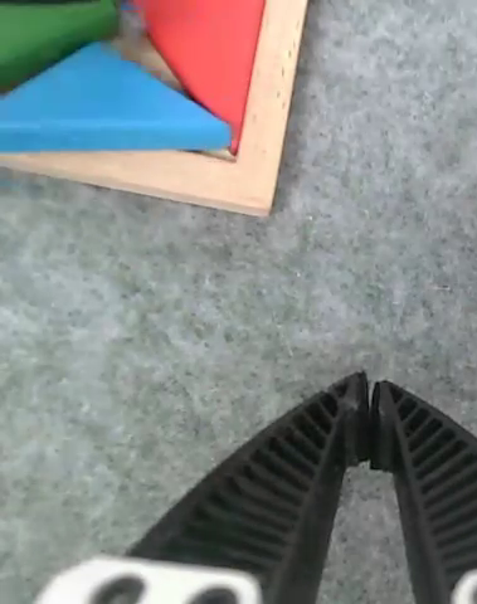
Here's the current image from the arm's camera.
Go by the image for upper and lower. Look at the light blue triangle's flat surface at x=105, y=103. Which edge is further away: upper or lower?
upper
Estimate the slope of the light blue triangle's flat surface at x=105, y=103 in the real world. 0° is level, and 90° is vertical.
16 degrees
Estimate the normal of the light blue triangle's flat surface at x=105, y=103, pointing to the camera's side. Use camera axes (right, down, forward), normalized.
[0.03, -0.35, -0.94]
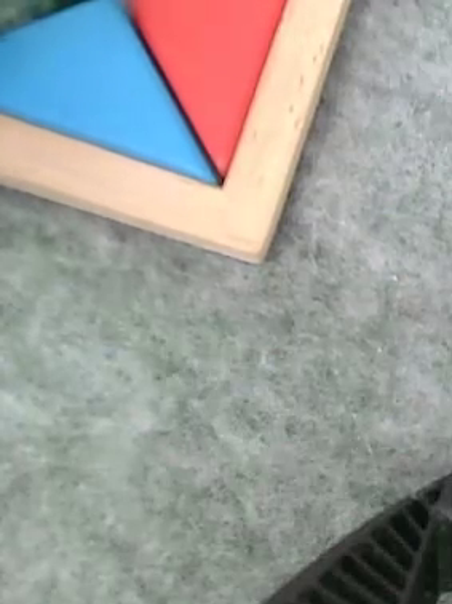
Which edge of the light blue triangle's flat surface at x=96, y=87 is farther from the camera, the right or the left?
left
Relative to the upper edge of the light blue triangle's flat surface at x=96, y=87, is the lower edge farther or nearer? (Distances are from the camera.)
nearer
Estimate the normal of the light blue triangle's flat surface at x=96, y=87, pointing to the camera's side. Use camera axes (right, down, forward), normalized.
[-0.10, -0.09, -0.99]
